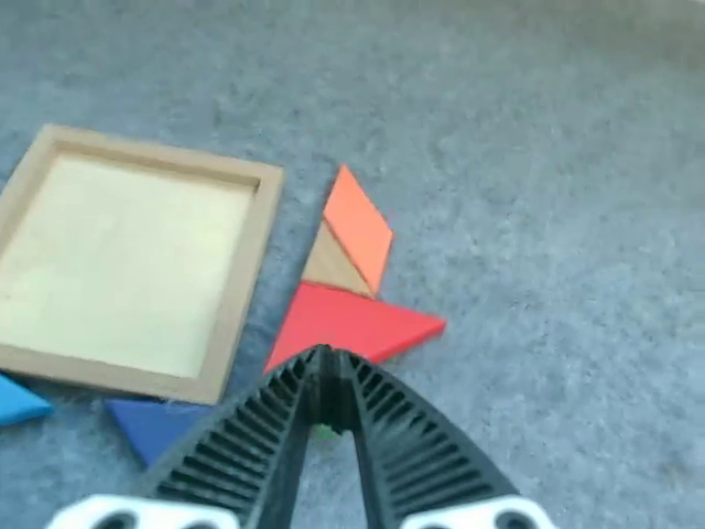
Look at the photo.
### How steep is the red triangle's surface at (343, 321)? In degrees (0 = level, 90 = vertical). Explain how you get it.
Normal (right, down, forward): [0.07, -0.54, -0.84]
Up: [0.08, -0.48, -0.87]
Result: 4 degrees

